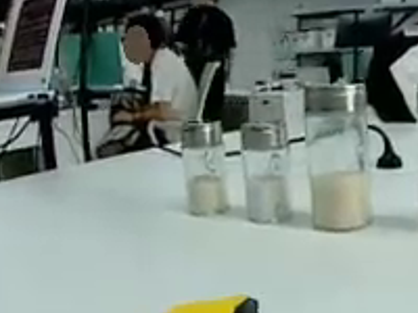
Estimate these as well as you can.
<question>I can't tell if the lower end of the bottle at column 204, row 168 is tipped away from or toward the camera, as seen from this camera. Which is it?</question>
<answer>away</answer>
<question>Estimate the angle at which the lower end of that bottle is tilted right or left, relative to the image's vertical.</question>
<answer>right by 5 degrees</answer>
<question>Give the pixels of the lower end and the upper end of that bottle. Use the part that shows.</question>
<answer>column 210, row 215 and column 201, row 121</answer>
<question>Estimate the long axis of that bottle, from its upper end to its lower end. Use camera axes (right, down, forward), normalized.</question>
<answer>x=0.07, y=0.99, z=0.13</answer>
